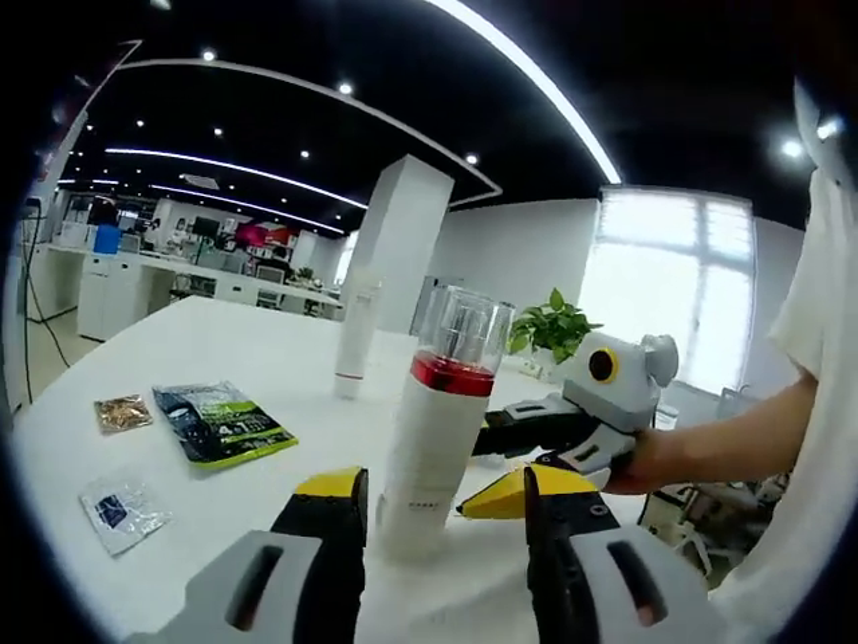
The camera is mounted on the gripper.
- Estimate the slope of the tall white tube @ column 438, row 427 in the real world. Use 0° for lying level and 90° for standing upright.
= 87 degrees
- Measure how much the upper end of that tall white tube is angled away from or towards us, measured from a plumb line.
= Away by 3 degrees
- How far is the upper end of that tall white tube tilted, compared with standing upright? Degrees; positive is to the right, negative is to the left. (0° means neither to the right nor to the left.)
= 0
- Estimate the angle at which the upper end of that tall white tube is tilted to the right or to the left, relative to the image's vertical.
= Right by 17 degrees
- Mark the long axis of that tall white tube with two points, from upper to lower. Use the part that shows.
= column 478, row 293 and column 395, row 558
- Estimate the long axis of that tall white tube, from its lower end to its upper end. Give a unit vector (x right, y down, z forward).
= x=0.28, y=-0.96, z=-0.01
